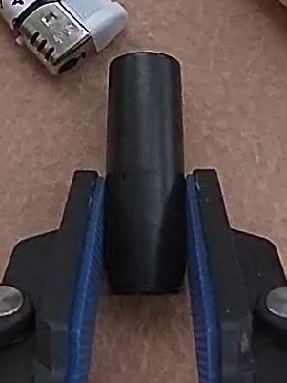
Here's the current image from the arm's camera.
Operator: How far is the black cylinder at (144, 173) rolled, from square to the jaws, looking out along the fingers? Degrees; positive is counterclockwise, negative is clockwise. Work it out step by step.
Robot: Ends: upper (146, 51); lower (141, 295)
Axis, lower to upper (right, down, forward): x=0.02, y=-0.98, z=0.18
Fingers: x=0.00, y=-0.50, z=0.87
Result: -1
